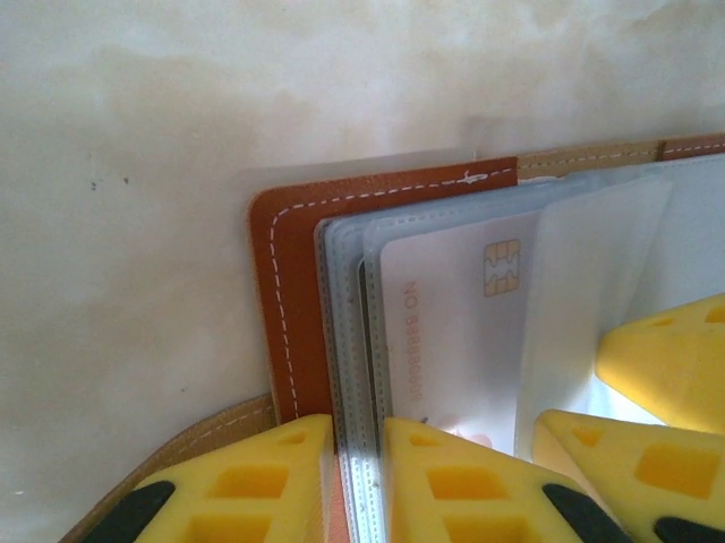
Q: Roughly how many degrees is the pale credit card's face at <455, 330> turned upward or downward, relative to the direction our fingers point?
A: 10 degrees up.
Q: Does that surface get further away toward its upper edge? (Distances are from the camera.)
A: No.
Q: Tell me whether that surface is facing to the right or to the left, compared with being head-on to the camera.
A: Right.
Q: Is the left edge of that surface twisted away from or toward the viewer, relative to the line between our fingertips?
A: Toward.
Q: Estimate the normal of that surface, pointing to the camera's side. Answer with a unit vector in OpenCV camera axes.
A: x=0.46, y=0.24, z=-0.85
